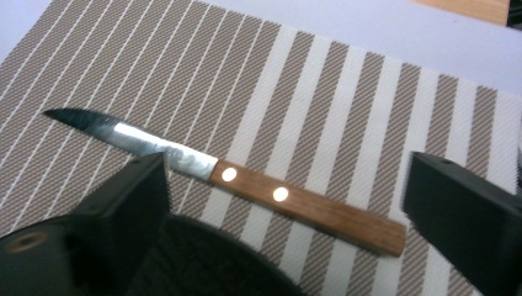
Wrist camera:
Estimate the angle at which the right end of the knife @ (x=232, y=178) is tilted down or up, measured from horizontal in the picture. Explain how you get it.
Ends: right (x=404, y=246); left (x=48, y=104)
Result: 22° down
